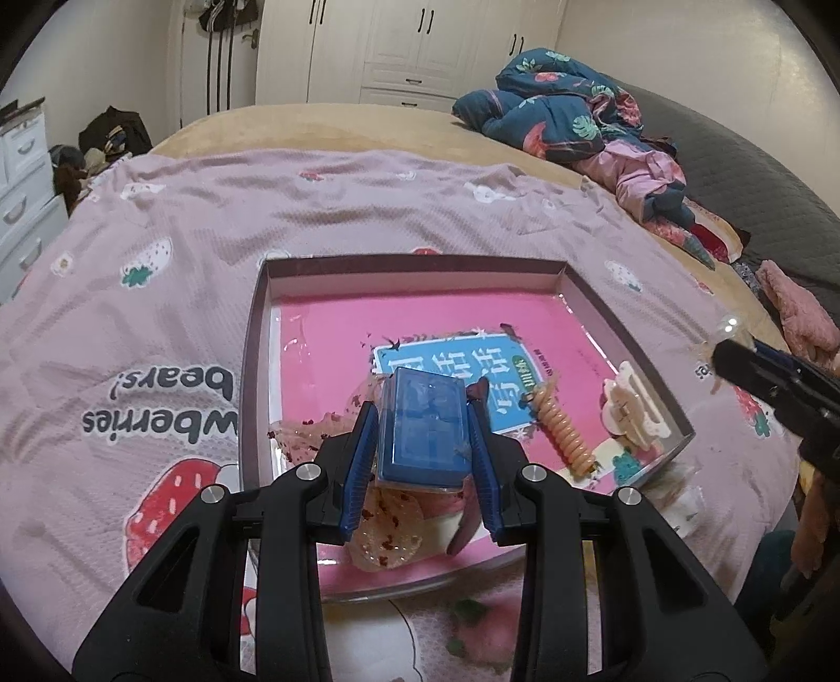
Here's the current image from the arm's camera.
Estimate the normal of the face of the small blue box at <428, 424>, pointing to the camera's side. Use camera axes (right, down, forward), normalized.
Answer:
(0.23, -0.62, -0.75)
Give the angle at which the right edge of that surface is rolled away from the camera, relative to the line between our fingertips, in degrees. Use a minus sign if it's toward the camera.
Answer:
12
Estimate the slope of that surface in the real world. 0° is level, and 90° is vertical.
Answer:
2°
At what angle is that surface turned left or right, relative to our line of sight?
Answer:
16° right
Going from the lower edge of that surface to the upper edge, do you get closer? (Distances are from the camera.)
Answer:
no
